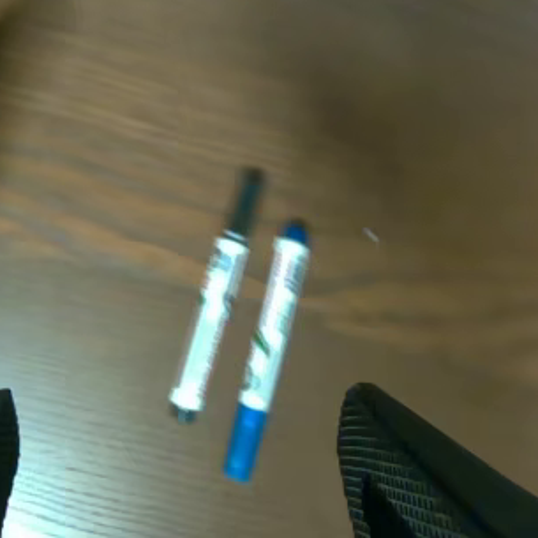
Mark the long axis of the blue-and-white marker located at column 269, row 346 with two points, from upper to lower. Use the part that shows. column 301, row 221 and column 234, row 479
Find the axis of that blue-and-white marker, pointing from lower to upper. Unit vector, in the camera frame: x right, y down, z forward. x=0.25, y=-0.95, z=0.19
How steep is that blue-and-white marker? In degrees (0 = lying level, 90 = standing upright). 6 degrees.
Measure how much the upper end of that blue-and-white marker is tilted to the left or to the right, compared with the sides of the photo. Right by 14 degrees.
